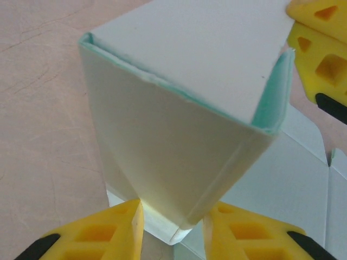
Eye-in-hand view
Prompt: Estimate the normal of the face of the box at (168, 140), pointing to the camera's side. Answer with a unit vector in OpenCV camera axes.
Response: x=-0.44, y=0.63, z=-0.64

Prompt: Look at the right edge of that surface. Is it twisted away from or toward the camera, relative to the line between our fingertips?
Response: Toward

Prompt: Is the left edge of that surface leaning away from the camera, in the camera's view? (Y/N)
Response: Y

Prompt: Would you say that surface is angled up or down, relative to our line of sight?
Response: Down

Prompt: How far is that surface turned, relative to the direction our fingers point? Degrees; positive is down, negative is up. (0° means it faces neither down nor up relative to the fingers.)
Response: 18

